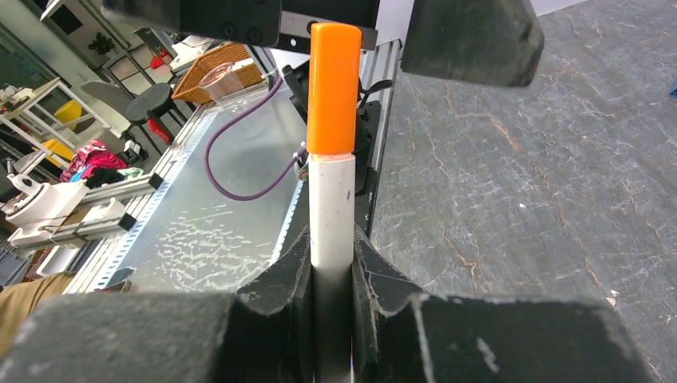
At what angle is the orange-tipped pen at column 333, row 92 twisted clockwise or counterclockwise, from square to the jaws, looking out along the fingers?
4° CW

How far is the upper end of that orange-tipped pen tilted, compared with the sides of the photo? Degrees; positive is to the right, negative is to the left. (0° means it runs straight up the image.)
4

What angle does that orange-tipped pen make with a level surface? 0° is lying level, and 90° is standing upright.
52°

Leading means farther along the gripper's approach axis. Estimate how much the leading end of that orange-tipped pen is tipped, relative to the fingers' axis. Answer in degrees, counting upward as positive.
60

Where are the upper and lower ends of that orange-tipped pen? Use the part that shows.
column 337, row 23 and column 329, row 154

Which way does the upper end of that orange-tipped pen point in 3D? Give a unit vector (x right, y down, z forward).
x=0.07, y=-0.93, z=-0.35

